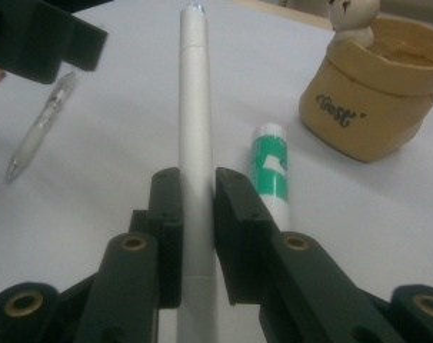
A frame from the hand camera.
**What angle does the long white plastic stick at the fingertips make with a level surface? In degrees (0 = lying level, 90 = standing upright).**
20°

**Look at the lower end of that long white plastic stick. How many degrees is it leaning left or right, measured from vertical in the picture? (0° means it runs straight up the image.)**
1° right

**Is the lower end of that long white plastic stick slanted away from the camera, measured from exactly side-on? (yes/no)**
No

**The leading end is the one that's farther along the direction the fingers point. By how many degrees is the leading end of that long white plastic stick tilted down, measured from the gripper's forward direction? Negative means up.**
-48

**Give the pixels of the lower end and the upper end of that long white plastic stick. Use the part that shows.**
<200, 342> and <192, 4>

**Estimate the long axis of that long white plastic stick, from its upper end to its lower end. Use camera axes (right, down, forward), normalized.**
x=0.05, y=0.91, z=-0.41

